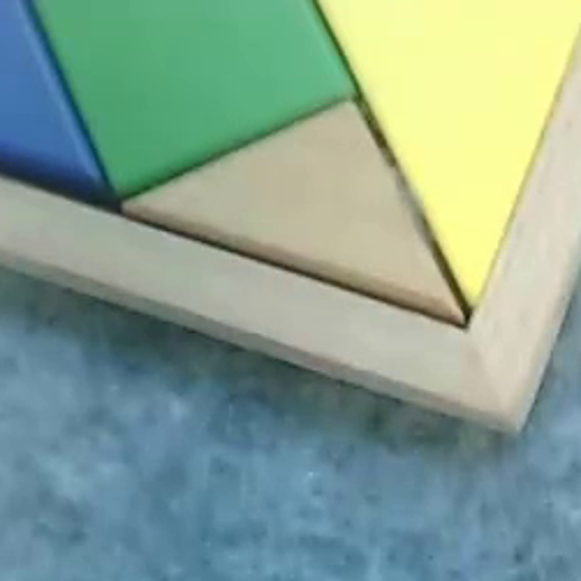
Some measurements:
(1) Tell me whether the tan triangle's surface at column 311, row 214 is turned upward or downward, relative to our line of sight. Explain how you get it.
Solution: Normal (right, down, forward): (-0.25, -0.30, -0.92)
Result: up
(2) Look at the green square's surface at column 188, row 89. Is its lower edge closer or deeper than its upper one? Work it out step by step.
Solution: Normal (right, down, forward): (-0.28, -0.38, -0.88)
Result: closer
